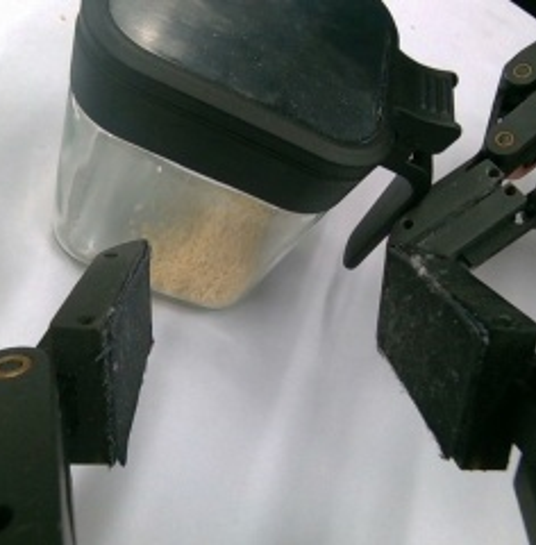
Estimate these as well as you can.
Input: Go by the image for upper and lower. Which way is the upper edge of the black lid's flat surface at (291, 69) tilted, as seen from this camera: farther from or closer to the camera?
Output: farther from the camera
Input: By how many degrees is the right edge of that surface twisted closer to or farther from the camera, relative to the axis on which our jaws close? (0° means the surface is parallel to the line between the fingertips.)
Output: farther from the camera by 19°
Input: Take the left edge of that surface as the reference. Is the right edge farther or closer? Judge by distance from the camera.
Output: farther
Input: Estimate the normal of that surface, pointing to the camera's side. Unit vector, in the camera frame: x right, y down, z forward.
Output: x=0.41, y=-0.41, z=-0.82
